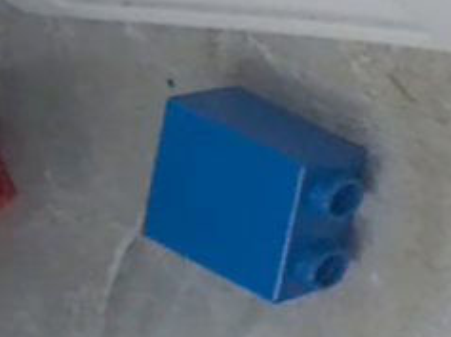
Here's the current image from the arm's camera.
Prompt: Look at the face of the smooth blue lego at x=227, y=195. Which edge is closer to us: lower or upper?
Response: Upper

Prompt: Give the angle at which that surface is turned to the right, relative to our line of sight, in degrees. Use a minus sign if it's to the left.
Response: -51

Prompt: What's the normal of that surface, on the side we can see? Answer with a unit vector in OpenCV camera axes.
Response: [-0.77, 0.16, -0.62]

